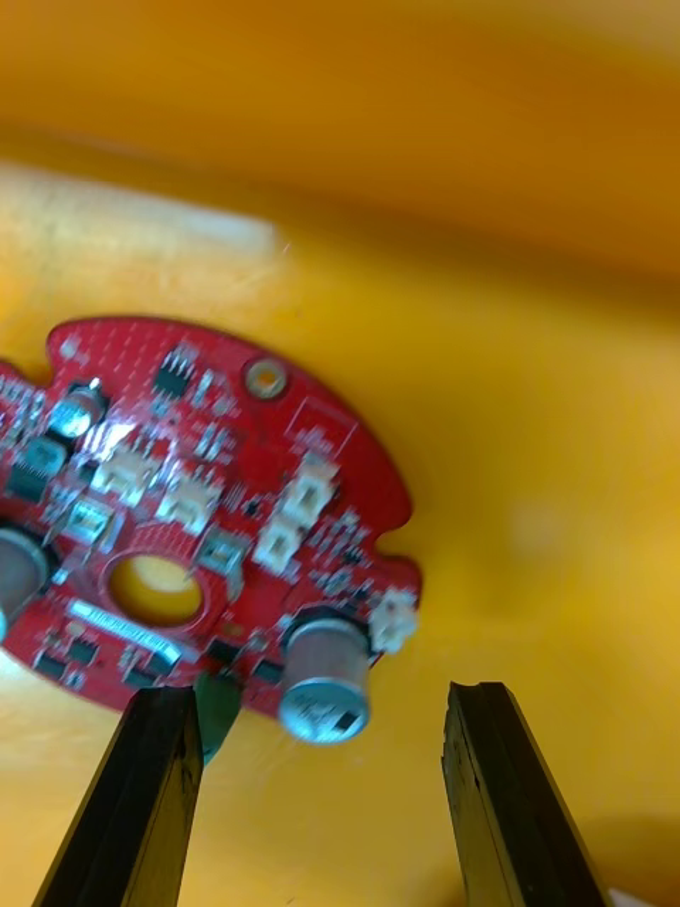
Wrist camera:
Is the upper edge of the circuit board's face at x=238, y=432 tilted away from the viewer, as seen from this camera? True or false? false
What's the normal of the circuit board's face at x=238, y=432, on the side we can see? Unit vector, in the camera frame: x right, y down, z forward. [0.03, 0.32, -0.95]
